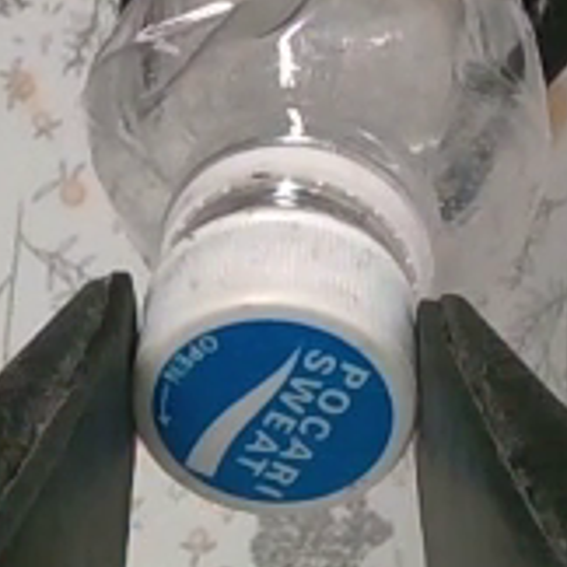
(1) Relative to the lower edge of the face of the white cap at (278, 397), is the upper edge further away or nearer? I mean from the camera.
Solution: Nearer.
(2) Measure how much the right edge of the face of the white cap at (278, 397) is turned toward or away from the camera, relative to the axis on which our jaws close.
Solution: Toward by 2°.
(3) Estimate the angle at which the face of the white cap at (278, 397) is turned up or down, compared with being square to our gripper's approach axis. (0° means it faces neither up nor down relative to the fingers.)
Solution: Up by 22°.
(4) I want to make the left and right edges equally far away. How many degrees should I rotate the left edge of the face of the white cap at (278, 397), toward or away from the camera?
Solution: Turn it toward the camera by 4°.
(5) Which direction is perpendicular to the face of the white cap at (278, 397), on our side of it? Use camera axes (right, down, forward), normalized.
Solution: (-0.05, 0.55, -0.83)
